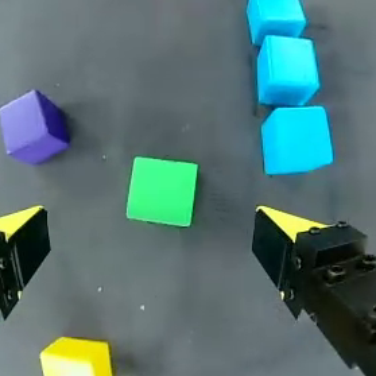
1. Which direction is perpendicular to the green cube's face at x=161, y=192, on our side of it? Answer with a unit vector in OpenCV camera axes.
x=-0.02, y=-0.08, z=-1.00
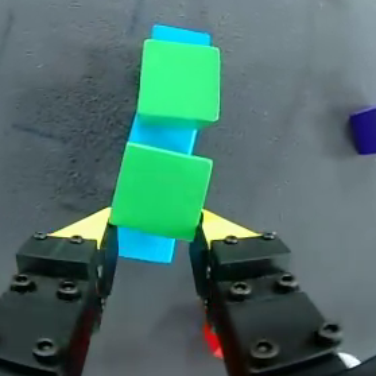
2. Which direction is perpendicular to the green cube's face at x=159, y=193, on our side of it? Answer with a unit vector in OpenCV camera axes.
x=0.10, y=0.11, z=-0.99
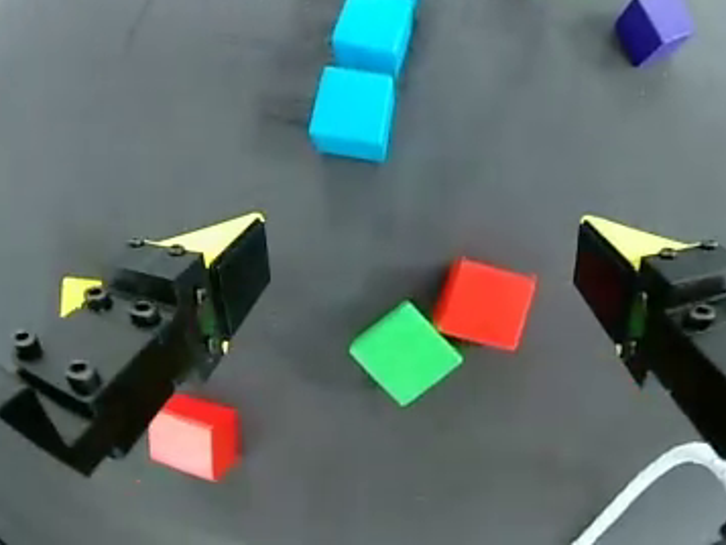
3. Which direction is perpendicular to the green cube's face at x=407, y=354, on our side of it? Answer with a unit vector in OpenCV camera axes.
x=-0.05, y=-0.03, z=-1.00
